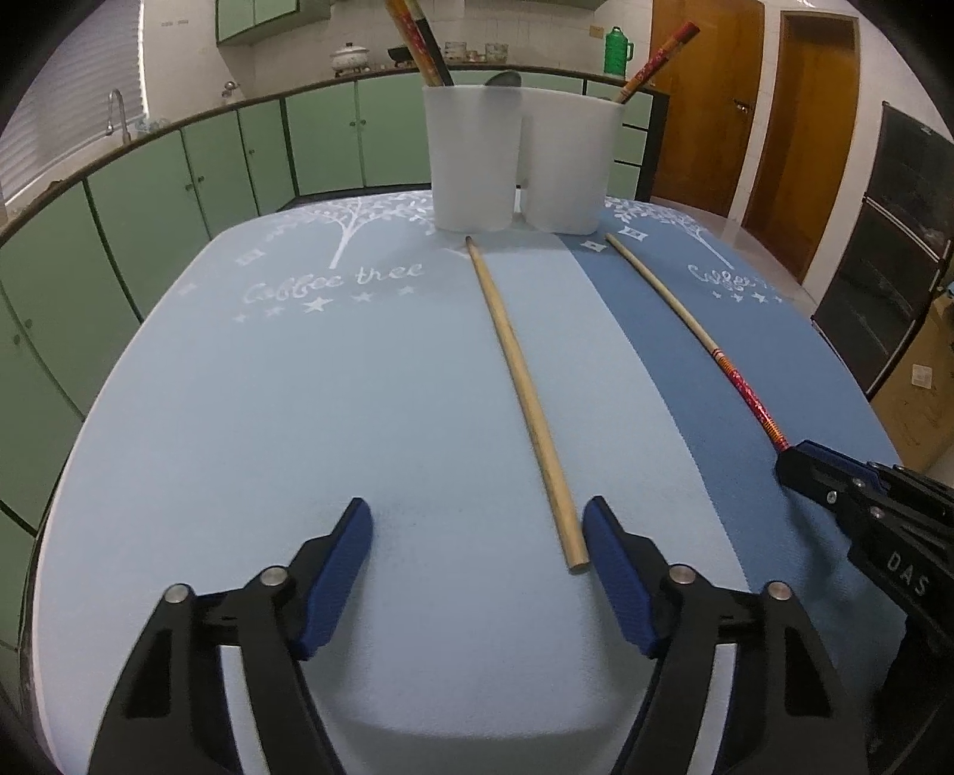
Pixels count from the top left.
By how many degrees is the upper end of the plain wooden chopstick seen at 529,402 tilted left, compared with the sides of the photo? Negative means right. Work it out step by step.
Ends: upper 469,236; lower 581,570
Result: 19
